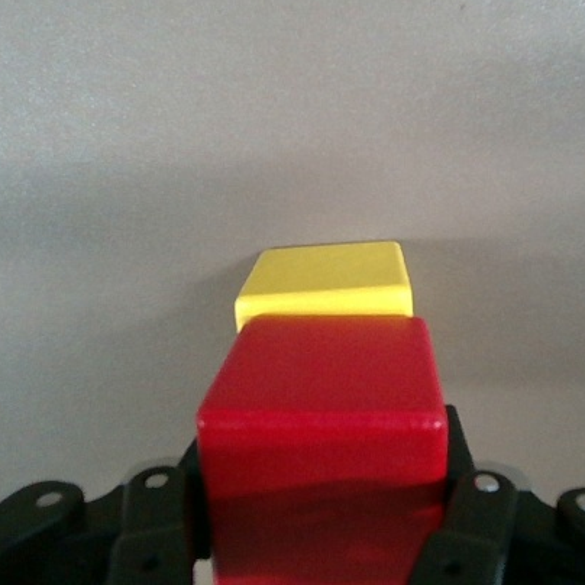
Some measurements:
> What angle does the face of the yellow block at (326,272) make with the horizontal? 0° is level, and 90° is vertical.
89 degrees
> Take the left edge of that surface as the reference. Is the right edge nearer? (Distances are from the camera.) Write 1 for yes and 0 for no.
1
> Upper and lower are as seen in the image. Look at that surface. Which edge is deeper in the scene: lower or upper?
upper
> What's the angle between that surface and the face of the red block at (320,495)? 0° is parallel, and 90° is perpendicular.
88 degrees
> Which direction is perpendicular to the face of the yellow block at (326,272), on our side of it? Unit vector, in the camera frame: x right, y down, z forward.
x=-0.11, y=-0.93, z=-0.34
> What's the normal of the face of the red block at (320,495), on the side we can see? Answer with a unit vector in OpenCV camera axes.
x=-0.12, y=0.38, z=-0.92
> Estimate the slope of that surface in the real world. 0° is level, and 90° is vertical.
3 degrees
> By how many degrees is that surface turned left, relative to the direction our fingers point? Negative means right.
0
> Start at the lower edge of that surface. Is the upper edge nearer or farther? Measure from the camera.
nearer
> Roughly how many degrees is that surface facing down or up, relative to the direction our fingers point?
down by 12 degrees
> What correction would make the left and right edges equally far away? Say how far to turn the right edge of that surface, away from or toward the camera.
turn it away from the camera by 5 degrees
